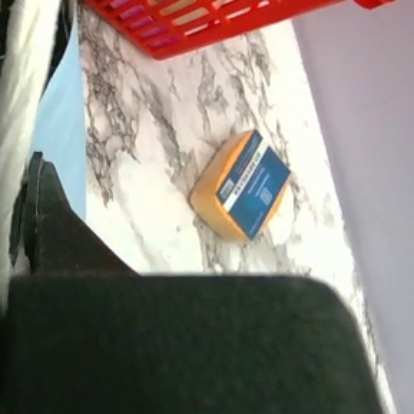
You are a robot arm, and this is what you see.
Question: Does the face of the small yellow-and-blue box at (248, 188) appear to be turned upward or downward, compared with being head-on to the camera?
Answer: Upward.

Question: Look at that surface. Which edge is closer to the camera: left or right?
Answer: The left edge.

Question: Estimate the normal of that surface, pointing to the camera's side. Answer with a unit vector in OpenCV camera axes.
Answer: (0.68, -0.15, -0.71)

